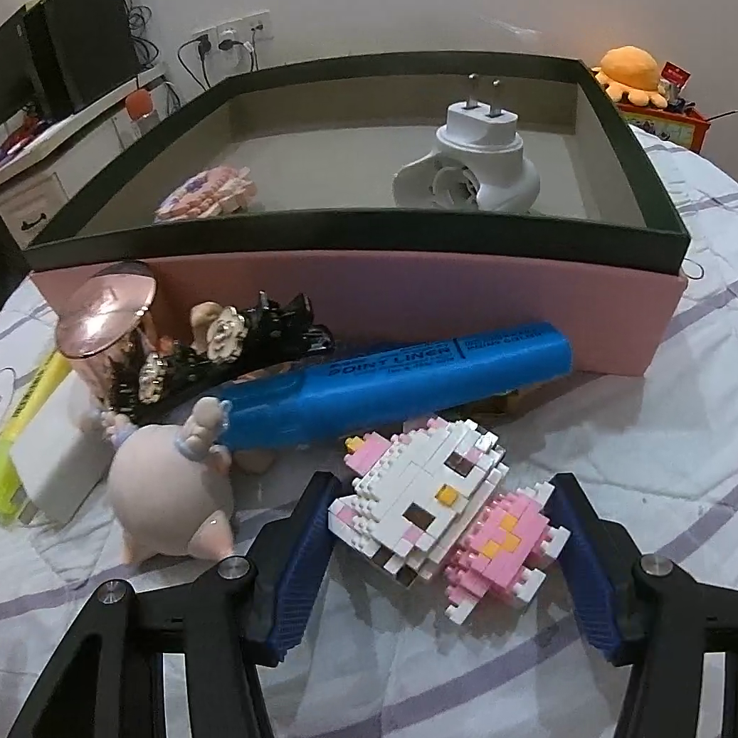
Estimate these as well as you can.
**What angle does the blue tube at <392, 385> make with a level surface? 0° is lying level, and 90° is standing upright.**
1 deg

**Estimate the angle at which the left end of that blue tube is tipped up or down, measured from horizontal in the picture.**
13 deg down

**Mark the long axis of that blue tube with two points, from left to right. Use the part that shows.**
<216, 426> and <569, 344>

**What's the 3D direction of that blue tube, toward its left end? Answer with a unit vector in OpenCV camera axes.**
x=-0.97, y=0.22, z=0.01

